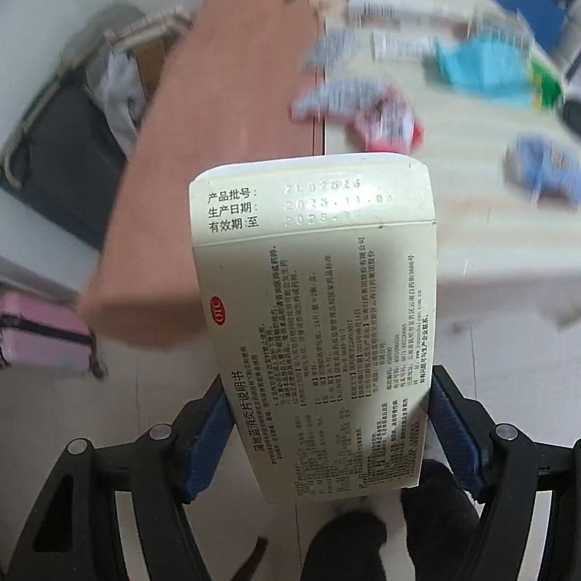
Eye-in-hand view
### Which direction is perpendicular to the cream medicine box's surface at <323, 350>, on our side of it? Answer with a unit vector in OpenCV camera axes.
x=-0.01, y=0.30, z=-0.95

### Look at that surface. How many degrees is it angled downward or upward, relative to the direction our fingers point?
Down by 2°.

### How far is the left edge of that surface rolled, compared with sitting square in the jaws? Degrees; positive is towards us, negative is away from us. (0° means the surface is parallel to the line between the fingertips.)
7

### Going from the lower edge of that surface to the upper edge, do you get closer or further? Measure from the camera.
Closer.

